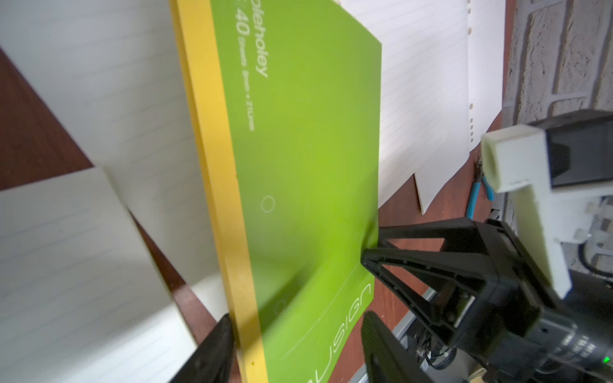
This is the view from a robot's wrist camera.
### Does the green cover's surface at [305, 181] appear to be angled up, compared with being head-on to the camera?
no

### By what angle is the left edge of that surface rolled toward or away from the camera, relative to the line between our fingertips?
47 degrees toward the camera

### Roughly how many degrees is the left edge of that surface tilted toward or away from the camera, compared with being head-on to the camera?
49 degrees toward the camera

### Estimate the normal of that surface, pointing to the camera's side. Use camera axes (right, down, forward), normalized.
(0.75, 0.15, -0.65)

